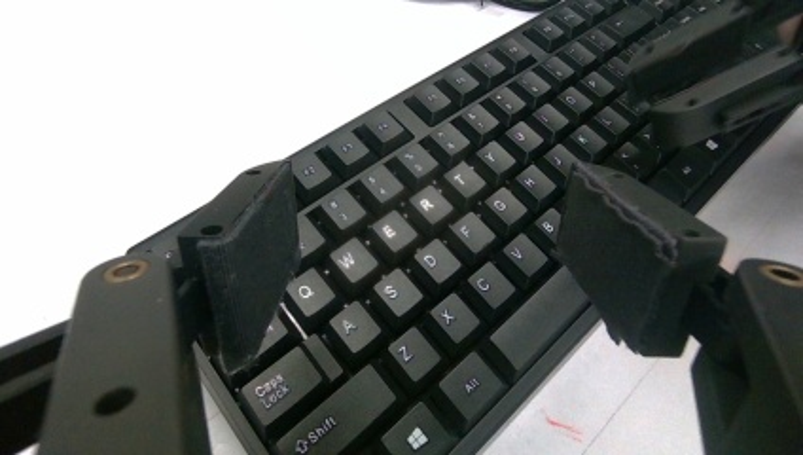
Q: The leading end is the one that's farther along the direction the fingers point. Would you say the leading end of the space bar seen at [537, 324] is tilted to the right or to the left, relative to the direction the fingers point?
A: Right.
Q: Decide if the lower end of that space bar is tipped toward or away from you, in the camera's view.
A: Toward.
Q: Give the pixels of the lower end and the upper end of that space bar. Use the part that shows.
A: [496, 368] and [579, 280]
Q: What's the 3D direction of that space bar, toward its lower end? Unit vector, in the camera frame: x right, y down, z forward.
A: (-0.74, 0.55, -0.40)
